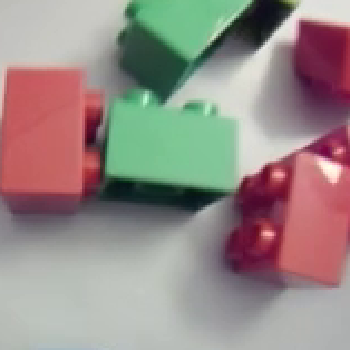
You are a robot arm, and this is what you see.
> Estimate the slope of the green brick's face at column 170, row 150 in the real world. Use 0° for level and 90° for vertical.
0 degrees
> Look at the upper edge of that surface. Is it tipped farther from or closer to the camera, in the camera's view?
farther
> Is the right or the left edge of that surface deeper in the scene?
right
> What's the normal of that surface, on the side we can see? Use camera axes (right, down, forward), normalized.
[0.24, -0.23, -0.94]
